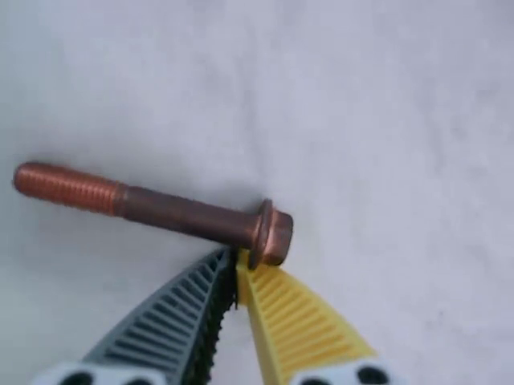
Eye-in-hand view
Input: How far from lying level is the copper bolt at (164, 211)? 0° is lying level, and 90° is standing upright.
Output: 3°
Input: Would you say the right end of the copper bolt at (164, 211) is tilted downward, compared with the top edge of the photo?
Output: yes
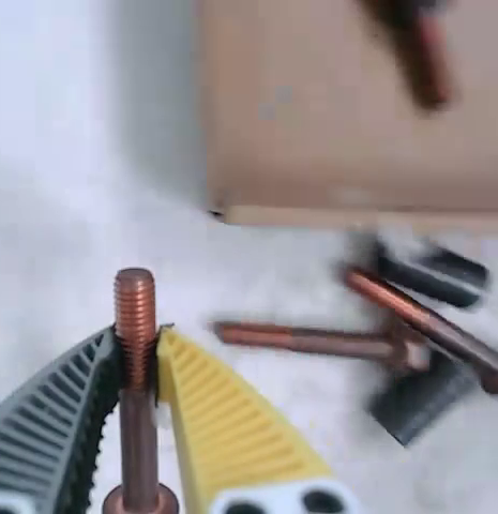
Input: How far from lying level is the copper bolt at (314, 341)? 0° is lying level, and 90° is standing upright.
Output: 2°
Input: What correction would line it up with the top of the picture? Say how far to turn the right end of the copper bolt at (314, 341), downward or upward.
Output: turn it up by 6°
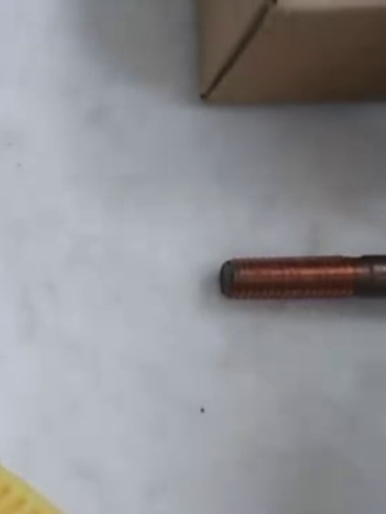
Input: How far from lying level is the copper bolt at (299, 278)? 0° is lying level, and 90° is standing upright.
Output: 4°
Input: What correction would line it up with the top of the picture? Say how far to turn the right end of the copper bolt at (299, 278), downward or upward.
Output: turn it down by 2°
